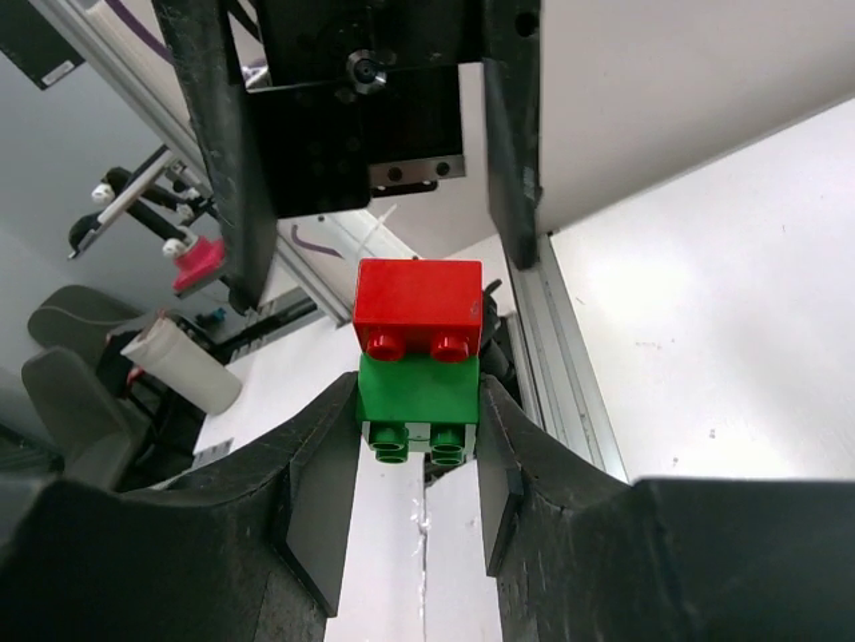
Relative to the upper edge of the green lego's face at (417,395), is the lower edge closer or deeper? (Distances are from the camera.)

closer

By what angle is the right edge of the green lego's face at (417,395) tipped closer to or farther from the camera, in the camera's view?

closer to the camera by 6 degrees

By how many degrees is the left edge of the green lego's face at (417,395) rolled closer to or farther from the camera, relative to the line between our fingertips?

farther from the camera by 3 degrees

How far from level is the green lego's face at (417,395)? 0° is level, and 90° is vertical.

35 degrees

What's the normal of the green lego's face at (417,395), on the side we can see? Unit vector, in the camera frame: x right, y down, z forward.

(-0.08, -0.38, -0.92)

